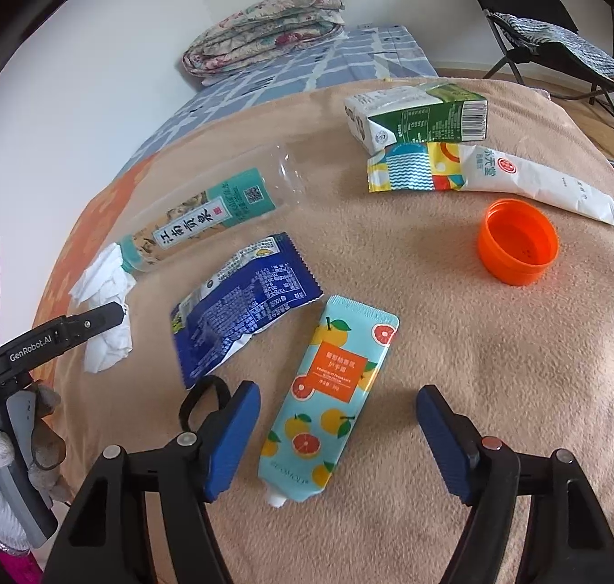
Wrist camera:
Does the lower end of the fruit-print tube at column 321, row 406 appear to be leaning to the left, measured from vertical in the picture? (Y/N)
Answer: Y
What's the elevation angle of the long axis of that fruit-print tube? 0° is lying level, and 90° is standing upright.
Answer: 1°
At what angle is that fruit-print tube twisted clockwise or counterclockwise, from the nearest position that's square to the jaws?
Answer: 26° CW
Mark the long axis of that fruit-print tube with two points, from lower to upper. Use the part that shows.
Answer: column 277, row 507 and column 364, row 302
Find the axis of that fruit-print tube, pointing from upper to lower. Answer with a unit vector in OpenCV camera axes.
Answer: [-0.41, 0.85, -0.32]
